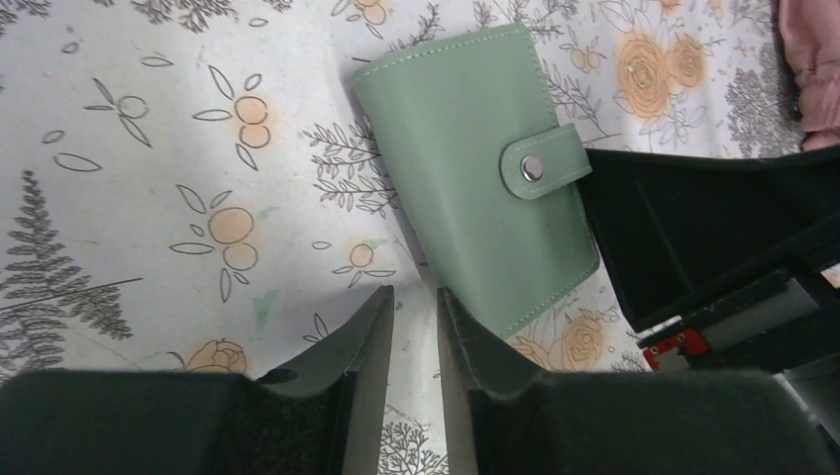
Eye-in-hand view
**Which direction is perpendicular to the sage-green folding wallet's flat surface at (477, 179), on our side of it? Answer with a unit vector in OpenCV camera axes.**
x=0.47, y=-0.04, z=-0.88

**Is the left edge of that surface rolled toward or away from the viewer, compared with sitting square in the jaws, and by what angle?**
28 degrees toward the viewer

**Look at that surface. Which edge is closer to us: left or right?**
the left edge

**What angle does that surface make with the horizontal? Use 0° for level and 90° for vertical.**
1 degree

